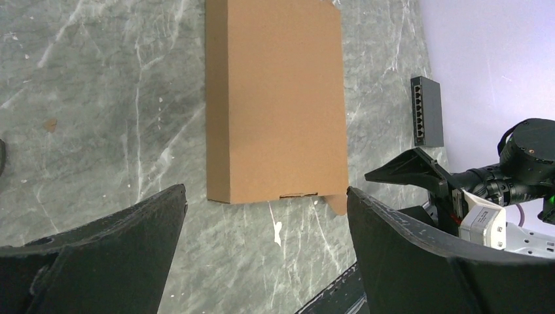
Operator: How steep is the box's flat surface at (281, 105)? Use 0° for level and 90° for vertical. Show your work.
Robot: Normal (right, down, forward): (0.60, -0.06, -0.80)
Up: (0.62, -0.06, -0.78)
Result: 1°
